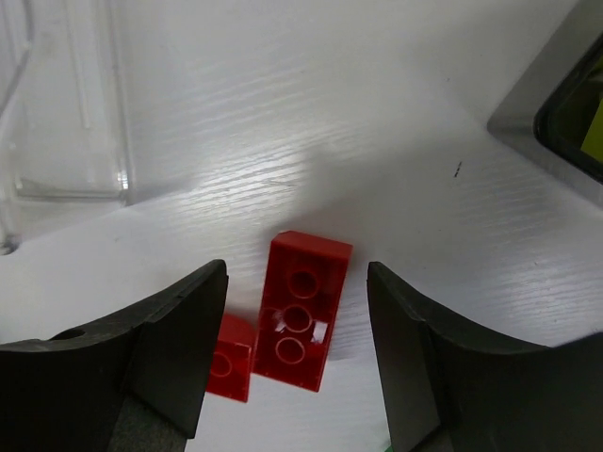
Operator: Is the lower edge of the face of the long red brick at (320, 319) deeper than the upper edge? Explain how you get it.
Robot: Normal (right, down, forward): x=-0.22, y=0.22, z=-0.95
Result: Yes
